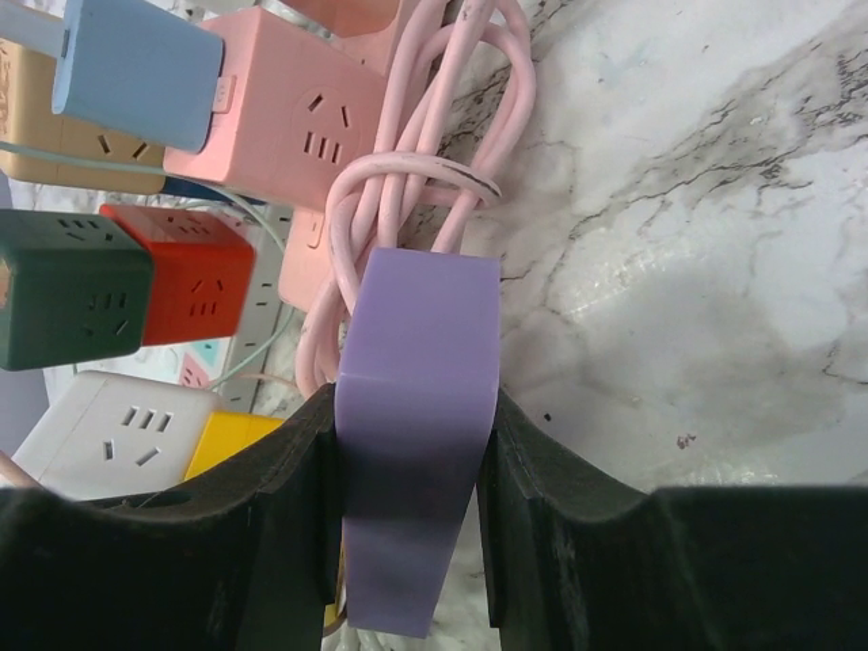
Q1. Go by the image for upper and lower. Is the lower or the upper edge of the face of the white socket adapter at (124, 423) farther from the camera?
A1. upper

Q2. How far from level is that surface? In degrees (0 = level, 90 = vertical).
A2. 64°

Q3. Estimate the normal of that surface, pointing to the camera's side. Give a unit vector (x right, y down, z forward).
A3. x=0.17, y=-0.65, z=-0.74

